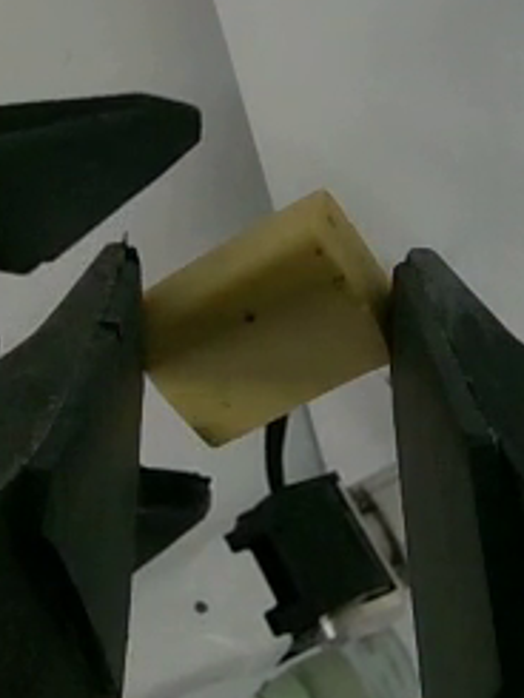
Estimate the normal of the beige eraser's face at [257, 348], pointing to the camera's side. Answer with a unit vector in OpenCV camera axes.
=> (-0.11, 0.62, -0.78)
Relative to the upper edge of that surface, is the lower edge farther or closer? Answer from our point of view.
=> Farther.
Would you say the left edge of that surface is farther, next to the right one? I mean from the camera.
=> Yep.
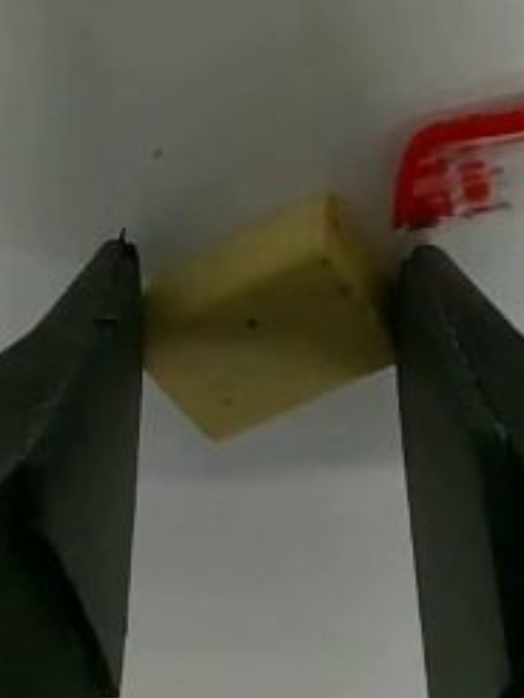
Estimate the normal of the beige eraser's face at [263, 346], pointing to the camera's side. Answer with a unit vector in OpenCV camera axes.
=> (-0.05, 0.71, -0.70)
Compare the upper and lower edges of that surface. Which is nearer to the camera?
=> Upper.
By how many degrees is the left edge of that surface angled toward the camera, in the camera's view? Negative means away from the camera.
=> -4
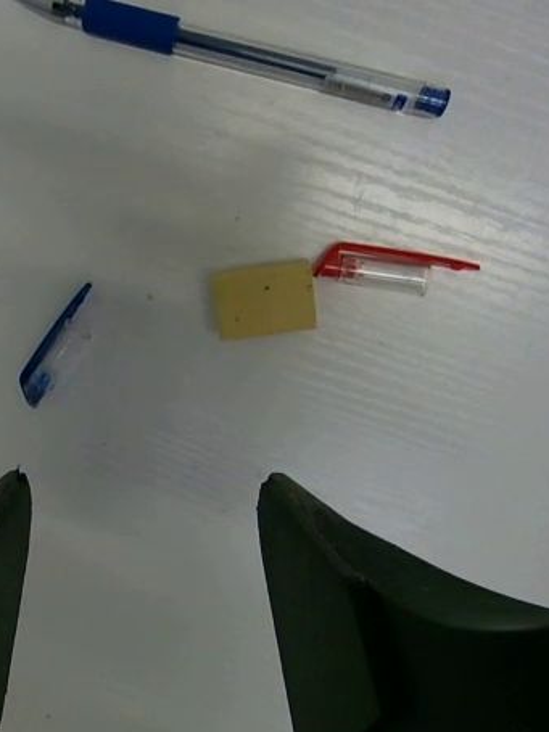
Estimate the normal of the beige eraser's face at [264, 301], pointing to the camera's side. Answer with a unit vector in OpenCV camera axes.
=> (0.01, 0.25, -0.97)
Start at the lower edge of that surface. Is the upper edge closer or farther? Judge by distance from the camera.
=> Closer.
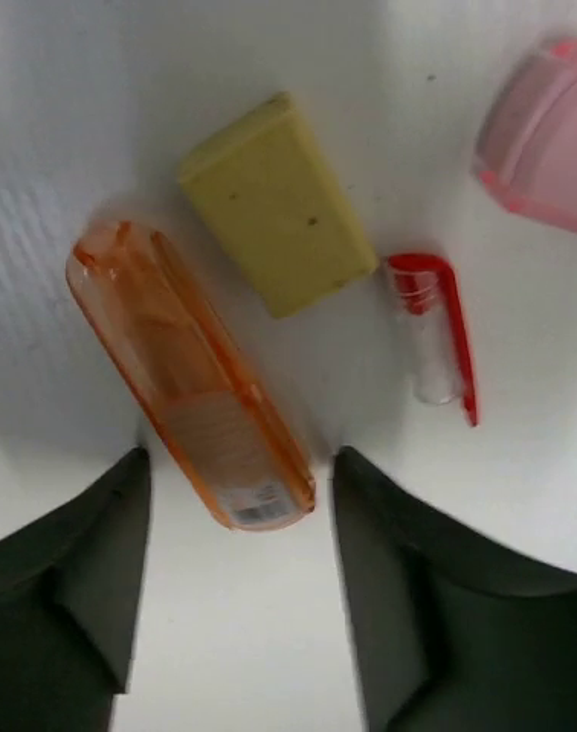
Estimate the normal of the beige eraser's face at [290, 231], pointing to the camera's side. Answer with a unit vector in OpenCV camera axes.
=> (0.12, 0.56, -0.82)
